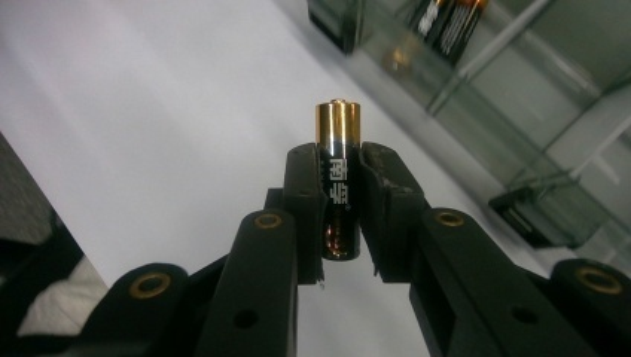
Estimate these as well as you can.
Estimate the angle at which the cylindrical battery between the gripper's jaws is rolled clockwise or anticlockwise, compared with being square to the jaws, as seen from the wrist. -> anticlockwise by 3 deg
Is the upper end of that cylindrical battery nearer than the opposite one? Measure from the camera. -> yes
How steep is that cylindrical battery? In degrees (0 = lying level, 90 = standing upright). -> 16 deg
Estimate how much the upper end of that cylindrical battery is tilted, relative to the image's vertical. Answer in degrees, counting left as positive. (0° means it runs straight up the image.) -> 2
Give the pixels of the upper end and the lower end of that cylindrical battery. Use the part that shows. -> (337, 100) and (343, 259)
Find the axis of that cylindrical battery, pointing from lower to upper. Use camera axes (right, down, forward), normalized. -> x=-0.05, y=-0.99, z=-0.12
